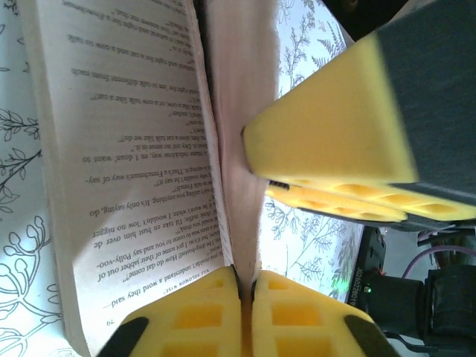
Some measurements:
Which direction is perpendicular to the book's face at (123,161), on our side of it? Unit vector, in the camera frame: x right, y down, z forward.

x=0.75, y=-0.04, z=-0.66

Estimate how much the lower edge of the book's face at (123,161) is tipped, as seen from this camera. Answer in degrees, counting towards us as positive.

6

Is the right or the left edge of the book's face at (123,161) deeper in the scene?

right

